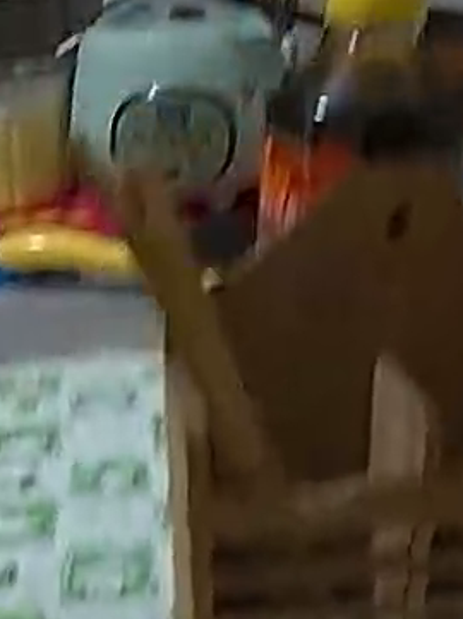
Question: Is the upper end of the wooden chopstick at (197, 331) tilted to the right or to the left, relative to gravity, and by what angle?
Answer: 20 degrees left

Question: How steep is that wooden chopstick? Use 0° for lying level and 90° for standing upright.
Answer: 66 degrees

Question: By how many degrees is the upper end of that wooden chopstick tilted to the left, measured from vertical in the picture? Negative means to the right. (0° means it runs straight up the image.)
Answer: 24

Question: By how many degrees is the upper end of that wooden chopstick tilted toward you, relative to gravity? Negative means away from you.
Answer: 14

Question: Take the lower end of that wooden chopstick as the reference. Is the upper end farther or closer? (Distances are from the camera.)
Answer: closer

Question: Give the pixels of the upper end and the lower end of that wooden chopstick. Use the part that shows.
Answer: (128, 174) and (266, 490)

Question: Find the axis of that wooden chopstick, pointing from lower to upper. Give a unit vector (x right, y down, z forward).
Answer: [-0.31, -0.79, -0.53]

